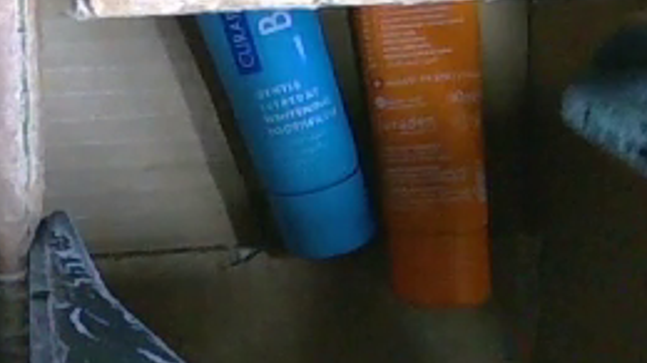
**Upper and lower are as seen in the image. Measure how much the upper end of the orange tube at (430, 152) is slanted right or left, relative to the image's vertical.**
6 degrees left

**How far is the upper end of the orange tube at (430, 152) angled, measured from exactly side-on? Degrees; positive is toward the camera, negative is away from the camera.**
11

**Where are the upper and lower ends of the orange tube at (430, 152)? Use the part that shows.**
(414, 2) and (446, 306)

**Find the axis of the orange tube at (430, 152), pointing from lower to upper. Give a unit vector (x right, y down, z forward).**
(-0.10, -0.97, -0.21)

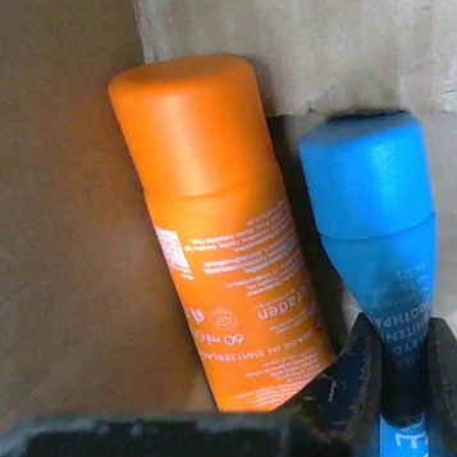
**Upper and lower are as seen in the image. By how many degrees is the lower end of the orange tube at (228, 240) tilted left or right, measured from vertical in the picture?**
18 degrees right

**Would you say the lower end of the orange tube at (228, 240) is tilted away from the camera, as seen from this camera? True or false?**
true

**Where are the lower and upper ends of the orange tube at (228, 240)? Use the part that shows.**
(281, 404) and (171, 60)

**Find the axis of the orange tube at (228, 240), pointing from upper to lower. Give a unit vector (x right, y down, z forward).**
(0.26, 0.91, 0.33)

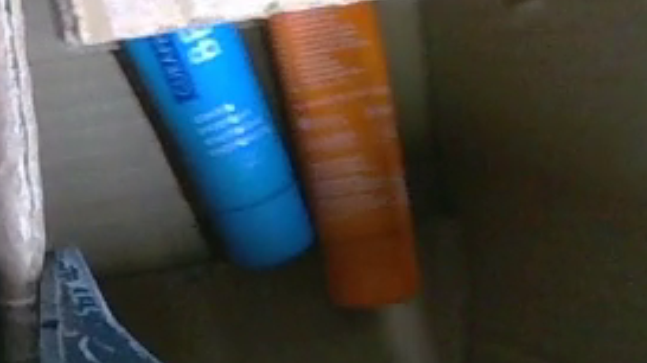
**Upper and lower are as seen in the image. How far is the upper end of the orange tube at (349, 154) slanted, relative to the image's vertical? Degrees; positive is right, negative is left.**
-12

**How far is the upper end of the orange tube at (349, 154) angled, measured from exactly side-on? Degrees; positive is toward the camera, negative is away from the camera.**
15

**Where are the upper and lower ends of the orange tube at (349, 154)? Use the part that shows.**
(317, 5) and (382, 306)

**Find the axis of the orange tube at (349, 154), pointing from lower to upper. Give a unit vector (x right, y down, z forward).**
(-0.19, -0.94, -0.28)

